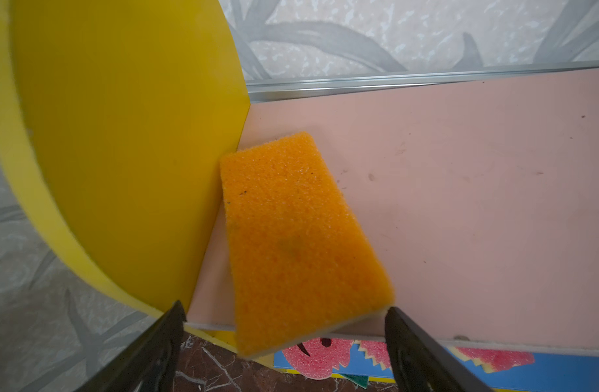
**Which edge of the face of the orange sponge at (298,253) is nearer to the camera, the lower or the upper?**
lower

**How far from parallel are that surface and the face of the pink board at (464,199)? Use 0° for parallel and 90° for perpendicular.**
4 degrees

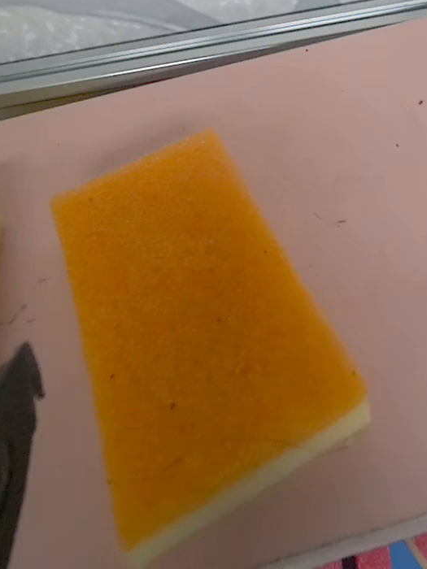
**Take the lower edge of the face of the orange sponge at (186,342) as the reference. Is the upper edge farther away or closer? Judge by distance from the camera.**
farther away

